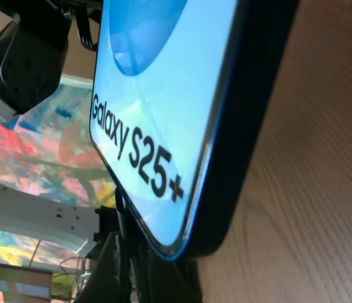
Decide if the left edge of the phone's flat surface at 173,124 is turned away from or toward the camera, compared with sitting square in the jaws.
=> Away
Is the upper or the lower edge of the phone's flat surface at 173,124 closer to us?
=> Lower
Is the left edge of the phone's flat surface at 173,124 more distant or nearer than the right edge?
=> More distant
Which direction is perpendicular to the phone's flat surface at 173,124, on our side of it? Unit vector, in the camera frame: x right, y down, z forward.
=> x=-0.86, y=-0.08, z=-0.50
